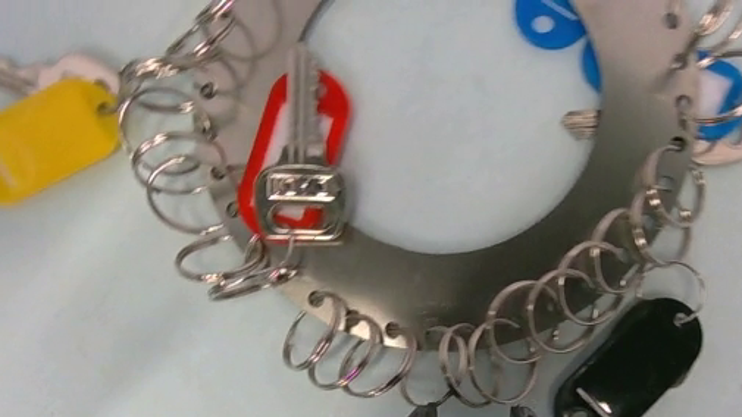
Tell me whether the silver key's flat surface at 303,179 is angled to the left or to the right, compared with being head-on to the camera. left
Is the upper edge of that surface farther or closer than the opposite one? farther
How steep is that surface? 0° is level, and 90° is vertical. 4°
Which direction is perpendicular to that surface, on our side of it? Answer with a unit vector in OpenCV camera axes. [-0.13, -0.30, -0.94]
